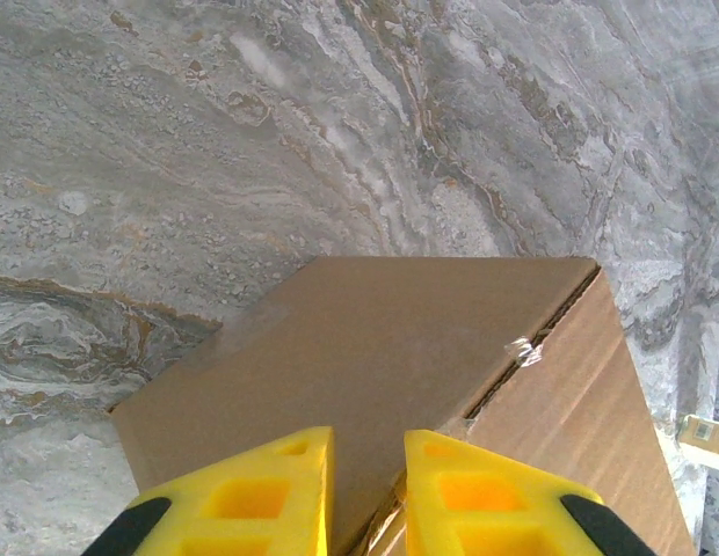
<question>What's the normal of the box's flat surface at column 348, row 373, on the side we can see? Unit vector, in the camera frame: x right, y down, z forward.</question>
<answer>x=-0.46, y=-0.82, z=-0.35</answer>
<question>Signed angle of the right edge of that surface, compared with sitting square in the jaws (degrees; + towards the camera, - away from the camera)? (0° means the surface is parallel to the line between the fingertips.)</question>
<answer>27</answer>
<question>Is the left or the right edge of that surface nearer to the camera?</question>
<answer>right</answer>
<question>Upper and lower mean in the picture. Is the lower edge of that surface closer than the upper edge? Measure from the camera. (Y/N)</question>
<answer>Y</answer>
